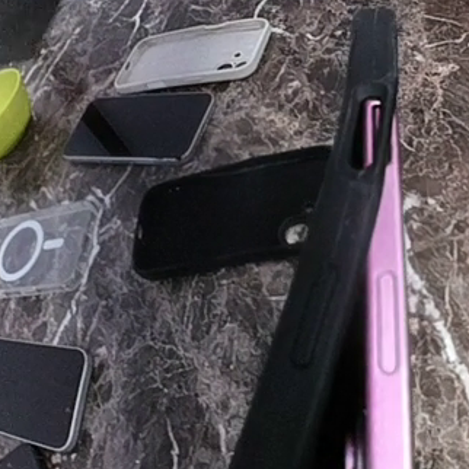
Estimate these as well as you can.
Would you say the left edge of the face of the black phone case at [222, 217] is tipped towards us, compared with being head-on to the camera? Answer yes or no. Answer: no
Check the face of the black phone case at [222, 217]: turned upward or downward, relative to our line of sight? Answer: upward
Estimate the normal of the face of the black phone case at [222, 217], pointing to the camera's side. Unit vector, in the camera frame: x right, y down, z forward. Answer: [-0.38, -0.47, -0.80]
